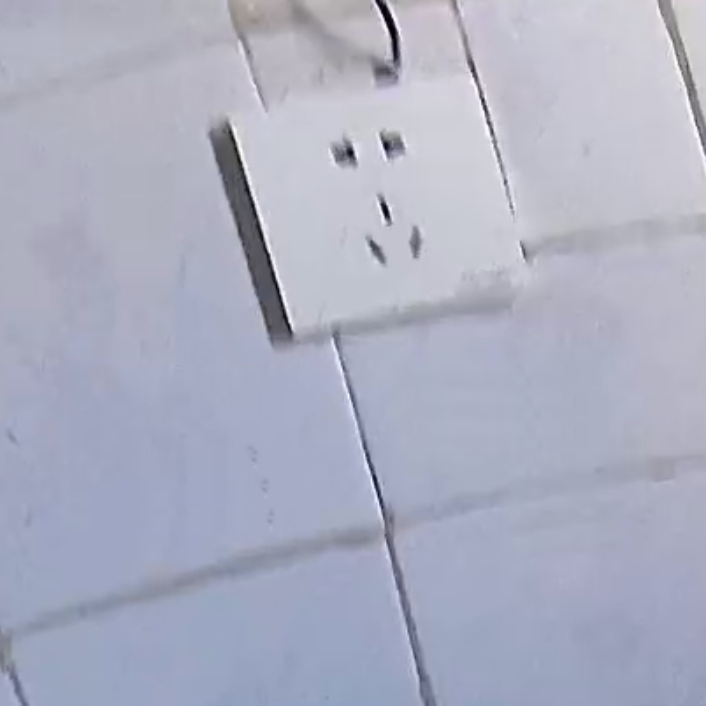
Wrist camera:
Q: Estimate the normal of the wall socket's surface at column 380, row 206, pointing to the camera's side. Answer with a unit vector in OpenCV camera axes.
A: [0.04, 0.00, -1.00]
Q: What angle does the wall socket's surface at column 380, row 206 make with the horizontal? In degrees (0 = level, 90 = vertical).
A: 88°
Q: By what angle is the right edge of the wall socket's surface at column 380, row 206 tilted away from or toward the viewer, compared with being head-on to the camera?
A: away by 3°
